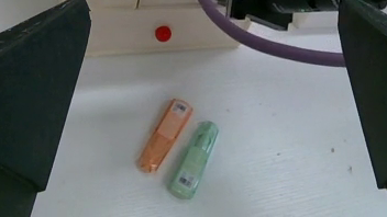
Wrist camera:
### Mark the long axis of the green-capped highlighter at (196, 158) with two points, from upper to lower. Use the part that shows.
(211, 122) and (180, 198)

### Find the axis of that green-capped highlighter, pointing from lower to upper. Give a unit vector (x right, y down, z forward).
x=0.35, y=-0.72, z=0.60

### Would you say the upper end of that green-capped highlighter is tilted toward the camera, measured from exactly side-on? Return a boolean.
False

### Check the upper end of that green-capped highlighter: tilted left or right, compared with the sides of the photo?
Right.

